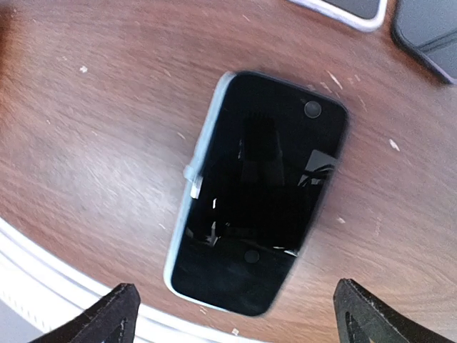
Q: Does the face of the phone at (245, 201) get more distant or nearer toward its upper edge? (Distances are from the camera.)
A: nearer
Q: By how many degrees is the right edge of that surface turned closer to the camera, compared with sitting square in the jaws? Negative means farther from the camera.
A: 1
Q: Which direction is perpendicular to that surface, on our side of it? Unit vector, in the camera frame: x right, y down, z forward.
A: (-0.04, 0.16, -0.99)
